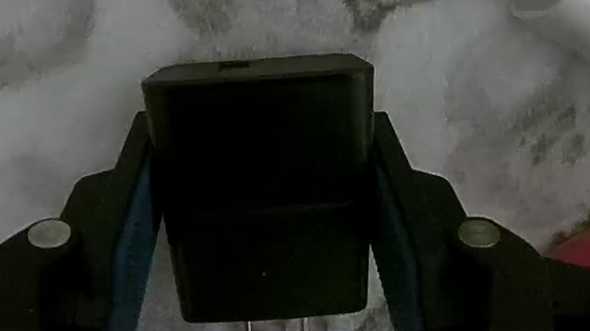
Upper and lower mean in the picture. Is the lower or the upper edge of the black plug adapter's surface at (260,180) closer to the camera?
The upper edge.

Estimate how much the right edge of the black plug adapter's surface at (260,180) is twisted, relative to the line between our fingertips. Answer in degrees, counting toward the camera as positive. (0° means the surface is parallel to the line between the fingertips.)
2

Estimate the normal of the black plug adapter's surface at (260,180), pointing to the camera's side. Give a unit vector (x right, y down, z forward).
[0.04, 0.40, -0.91]

